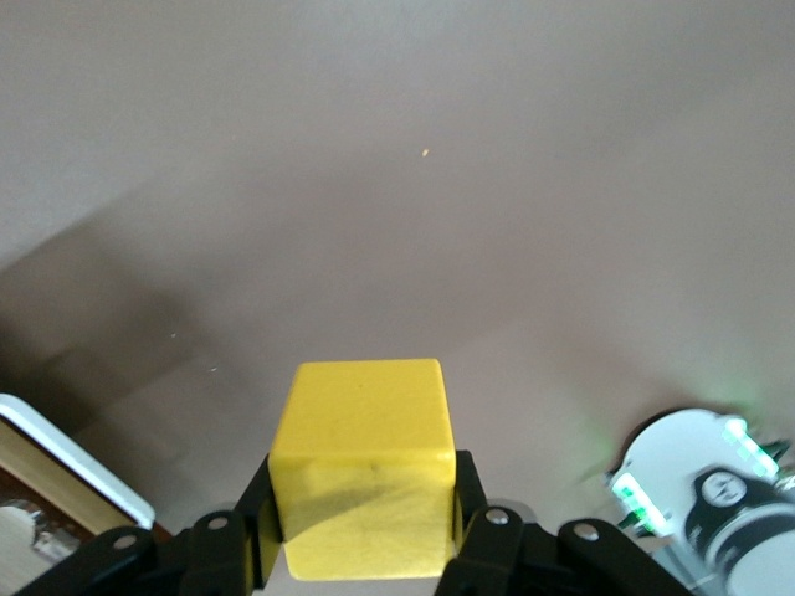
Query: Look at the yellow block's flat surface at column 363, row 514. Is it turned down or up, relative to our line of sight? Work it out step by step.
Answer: Normal (right, down, forward): x=-0.01, y=0.37, z=-0.93
Result: down
